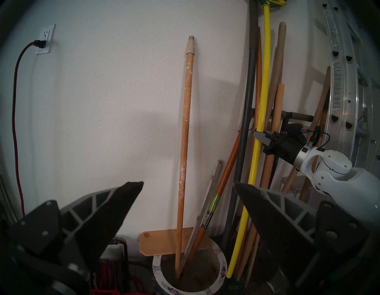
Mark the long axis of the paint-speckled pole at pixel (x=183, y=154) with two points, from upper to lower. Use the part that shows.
(x=191, y=35) and (x=177, y=278)
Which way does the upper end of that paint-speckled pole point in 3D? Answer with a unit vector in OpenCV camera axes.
(0.07, -0.98, -0.16)
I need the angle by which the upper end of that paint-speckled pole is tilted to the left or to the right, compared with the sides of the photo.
3 degrees to the right.
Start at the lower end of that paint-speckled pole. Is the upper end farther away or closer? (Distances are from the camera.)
Closer.
